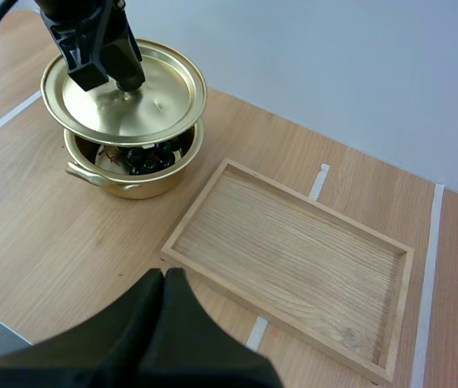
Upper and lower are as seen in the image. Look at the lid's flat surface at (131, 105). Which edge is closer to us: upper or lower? Lower.
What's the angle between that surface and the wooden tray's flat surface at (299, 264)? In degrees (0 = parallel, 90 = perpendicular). 6°.
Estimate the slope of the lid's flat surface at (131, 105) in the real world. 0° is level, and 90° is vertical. 7°.
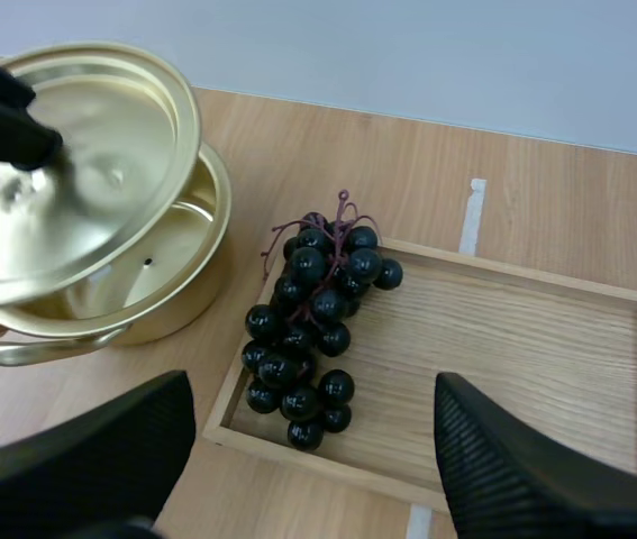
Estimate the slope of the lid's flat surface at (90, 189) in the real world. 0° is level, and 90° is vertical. 8°.
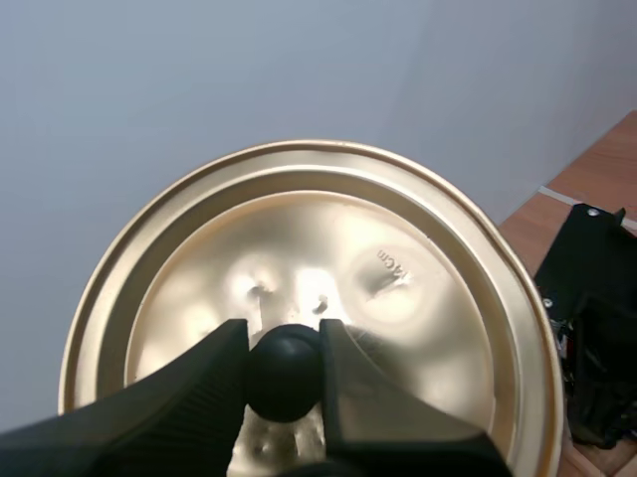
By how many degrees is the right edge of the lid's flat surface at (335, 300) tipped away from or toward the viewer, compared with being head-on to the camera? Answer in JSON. {"direction": "toward", "degrees": 3}
